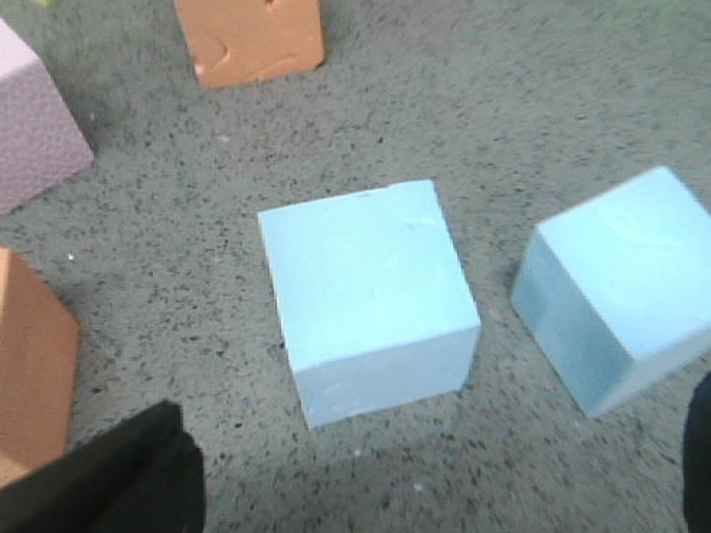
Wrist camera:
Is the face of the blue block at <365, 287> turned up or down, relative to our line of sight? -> up
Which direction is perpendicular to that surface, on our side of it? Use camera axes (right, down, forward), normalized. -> x=-0.02, y=-0.51, z=-0.86
